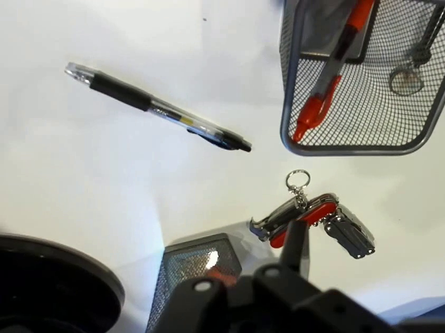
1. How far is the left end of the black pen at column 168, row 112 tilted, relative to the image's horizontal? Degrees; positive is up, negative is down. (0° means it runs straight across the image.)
25
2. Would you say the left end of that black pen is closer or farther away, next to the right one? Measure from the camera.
closer
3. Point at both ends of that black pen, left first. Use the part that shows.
column 66, row 66 and column 250, row 150
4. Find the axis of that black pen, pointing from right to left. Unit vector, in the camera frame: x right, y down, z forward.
[-0.86, -0.36, -0.37]
